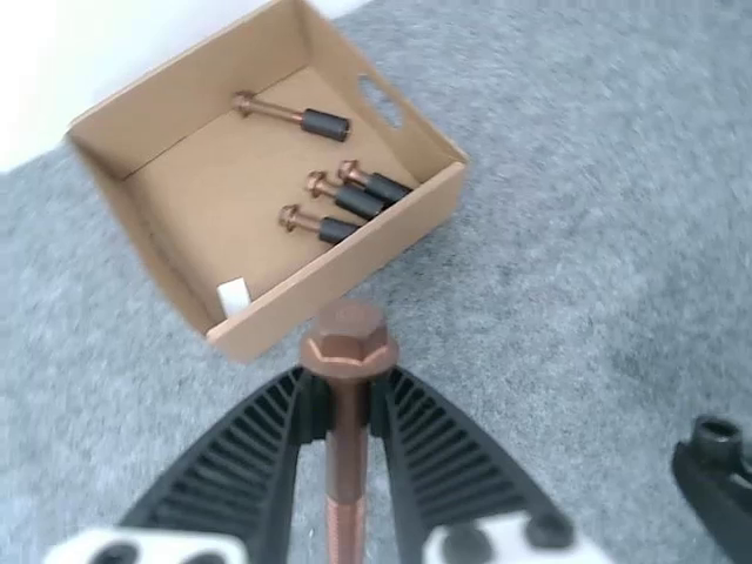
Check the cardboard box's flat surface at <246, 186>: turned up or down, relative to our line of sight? up
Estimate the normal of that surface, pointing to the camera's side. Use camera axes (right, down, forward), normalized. [-0.02, -0.35, -0.94]
